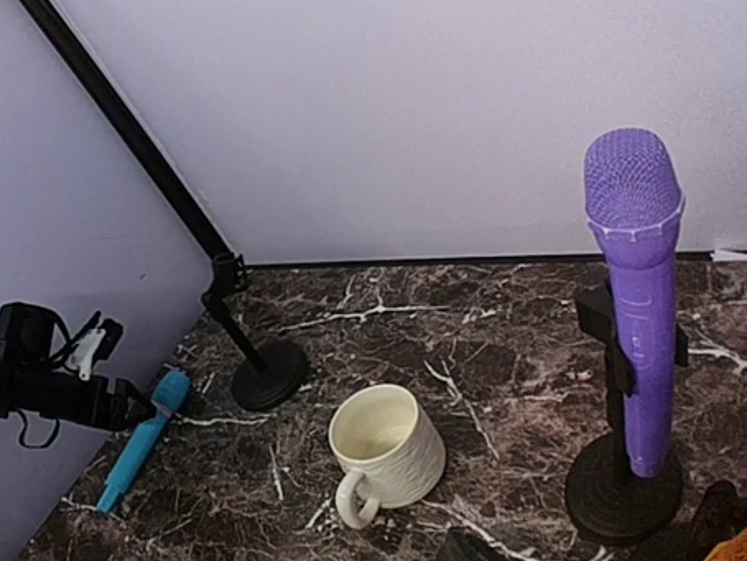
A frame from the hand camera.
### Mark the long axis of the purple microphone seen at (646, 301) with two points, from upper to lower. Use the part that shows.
(620, 129) and (647, 476)

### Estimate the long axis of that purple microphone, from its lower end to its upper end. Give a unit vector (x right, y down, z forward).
x=-0.38, y=-0.74, z=-0.55

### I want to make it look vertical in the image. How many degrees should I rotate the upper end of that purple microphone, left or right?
turn it right by 4 degrees

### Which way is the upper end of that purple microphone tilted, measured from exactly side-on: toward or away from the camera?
toward the camera

